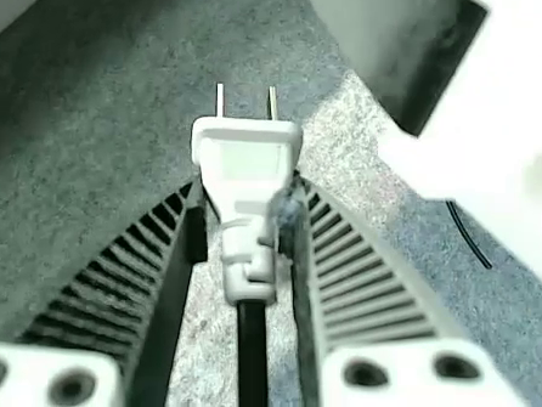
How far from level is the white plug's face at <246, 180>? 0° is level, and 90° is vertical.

4 degrees

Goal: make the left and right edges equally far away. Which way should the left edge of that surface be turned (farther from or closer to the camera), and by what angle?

turn it 3 degrees closer to the camera

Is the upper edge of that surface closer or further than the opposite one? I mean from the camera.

further

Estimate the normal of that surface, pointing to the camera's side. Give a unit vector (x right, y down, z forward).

[-0.01, -0.41, -0.91]

